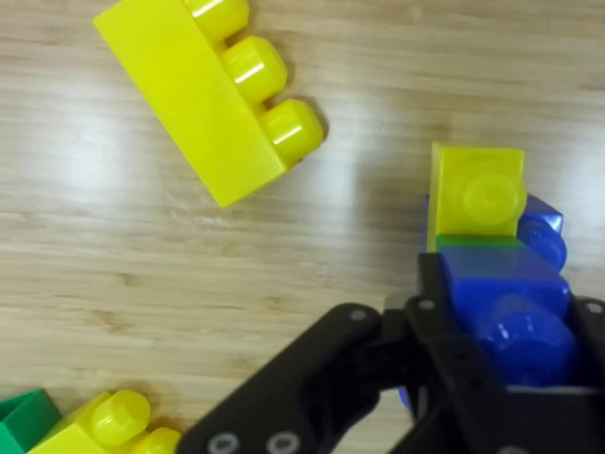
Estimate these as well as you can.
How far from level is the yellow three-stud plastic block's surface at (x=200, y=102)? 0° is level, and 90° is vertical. 2°.
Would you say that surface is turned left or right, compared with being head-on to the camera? Left.
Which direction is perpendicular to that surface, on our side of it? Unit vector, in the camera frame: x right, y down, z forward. x=-0.20, y=0.26, z=-0.94
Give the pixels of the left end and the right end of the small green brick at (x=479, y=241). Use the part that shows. (x=436, y=239) and (x=524, y=242)
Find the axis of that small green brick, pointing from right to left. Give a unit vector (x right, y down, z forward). x=-0.96, y=-0.03, z=0.28
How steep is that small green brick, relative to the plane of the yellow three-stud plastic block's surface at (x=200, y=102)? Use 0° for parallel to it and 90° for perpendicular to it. 5°.
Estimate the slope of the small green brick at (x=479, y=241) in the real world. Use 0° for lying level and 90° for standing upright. 6°.
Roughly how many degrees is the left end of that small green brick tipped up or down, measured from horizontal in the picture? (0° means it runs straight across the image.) 2° up.
